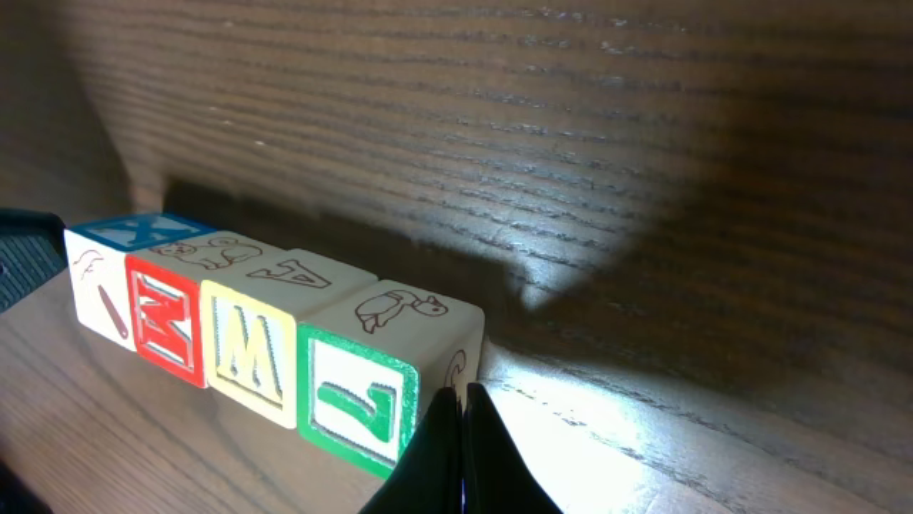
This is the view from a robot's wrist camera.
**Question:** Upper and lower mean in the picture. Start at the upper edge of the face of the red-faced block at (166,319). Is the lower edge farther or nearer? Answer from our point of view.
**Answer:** Farther.

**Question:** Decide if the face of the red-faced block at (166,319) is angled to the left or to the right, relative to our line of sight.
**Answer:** To the left.

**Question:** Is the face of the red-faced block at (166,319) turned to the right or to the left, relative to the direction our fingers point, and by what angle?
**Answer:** To the left by 26°.

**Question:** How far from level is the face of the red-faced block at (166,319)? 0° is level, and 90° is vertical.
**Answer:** 2°.

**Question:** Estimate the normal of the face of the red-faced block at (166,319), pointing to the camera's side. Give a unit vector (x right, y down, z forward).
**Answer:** x=-0.42, y=0.21, z=-0.88

